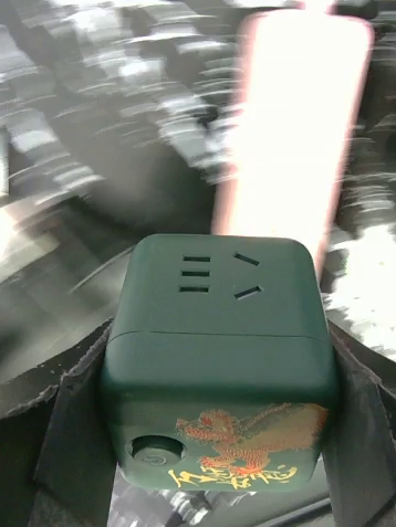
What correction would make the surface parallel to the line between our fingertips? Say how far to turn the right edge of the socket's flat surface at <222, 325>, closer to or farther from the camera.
Turn it 2 deg closer to the camera.

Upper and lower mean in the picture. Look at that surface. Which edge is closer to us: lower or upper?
Lower.

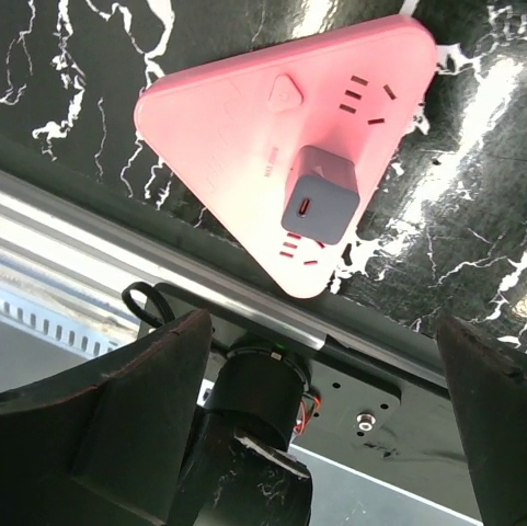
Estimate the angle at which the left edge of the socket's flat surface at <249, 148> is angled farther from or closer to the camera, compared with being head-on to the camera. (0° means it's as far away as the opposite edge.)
8 deg farther.

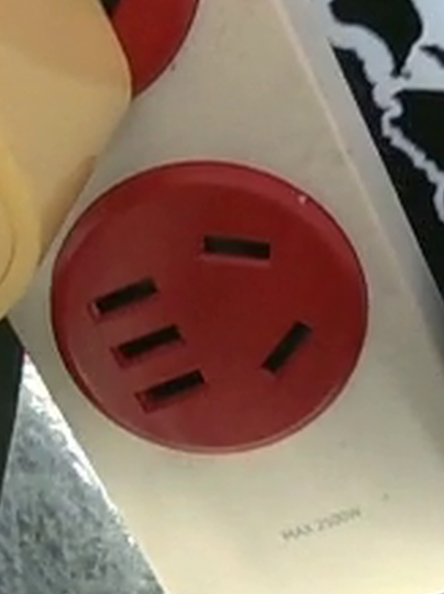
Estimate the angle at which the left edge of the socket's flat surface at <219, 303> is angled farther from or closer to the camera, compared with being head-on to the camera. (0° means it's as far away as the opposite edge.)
4 deg farther.

